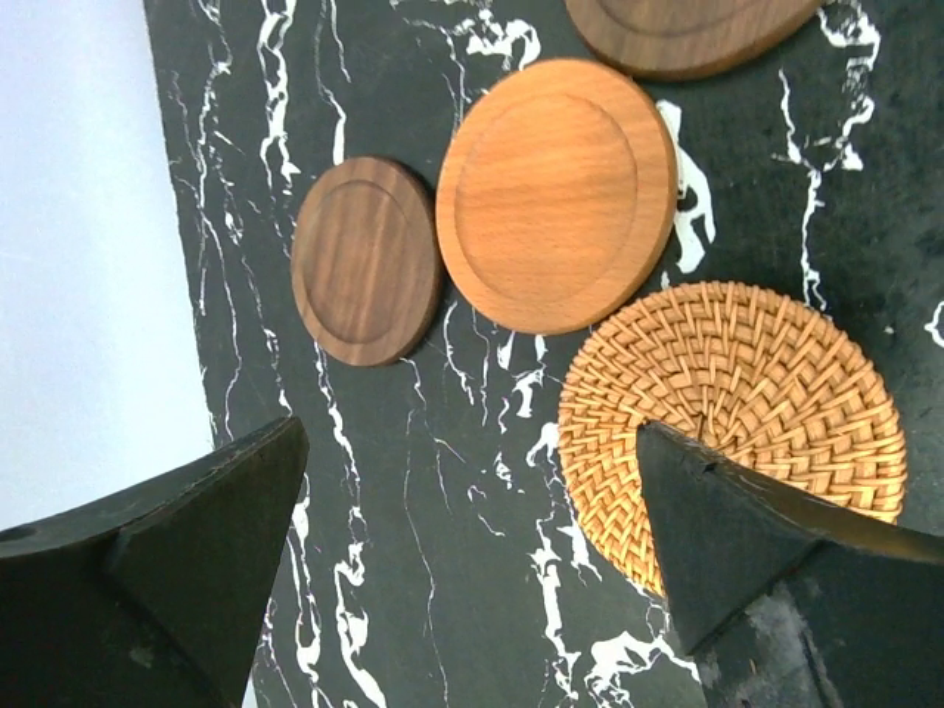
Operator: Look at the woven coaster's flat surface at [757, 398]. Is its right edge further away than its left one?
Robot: nope
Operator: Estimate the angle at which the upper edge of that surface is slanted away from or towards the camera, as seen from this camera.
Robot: towards by 8°
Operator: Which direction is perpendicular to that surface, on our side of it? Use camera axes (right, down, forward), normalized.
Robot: (-0.59, 0.07, -0.81)
